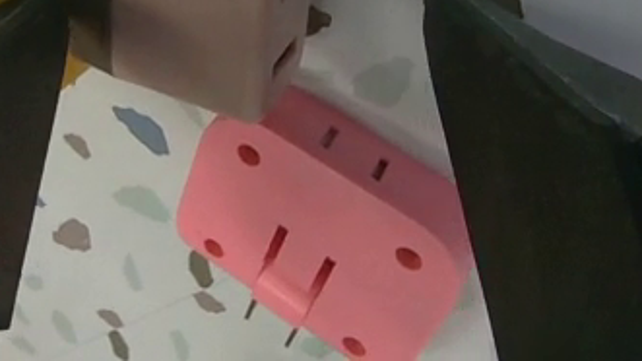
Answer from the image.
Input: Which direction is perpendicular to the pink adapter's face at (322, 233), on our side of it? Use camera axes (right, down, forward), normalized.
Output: [-0.42, 0.60, -0.68]
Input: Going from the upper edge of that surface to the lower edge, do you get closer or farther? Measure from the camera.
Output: farther
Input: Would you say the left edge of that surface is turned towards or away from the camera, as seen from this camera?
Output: away from the camera
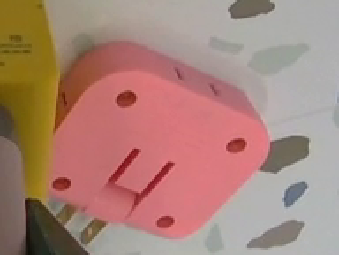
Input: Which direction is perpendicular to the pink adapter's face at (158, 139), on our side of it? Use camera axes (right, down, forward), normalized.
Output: [0.25, 0.61, -0.76]
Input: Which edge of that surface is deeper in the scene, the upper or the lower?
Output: the lower edge
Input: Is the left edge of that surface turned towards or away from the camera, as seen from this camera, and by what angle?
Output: towards the camera by 17°
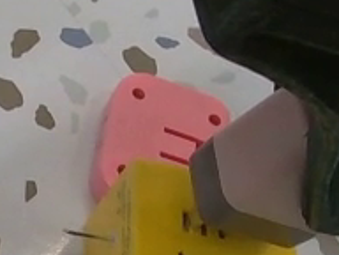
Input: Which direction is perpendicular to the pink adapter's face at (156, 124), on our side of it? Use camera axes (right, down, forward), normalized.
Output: [0.38, -0.51, -0.77]
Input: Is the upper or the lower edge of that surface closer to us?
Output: the lower edge
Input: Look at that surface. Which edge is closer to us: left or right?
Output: the left edge
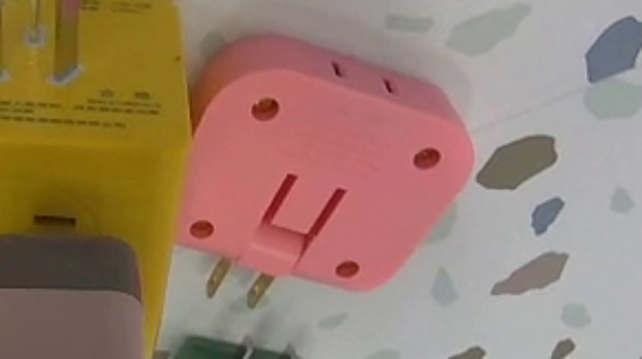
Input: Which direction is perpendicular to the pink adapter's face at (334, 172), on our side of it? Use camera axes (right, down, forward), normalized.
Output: [0.17, 0.58, -0.79]
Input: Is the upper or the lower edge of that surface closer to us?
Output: the upper edge
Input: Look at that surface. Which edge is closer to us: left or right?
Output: the left edge
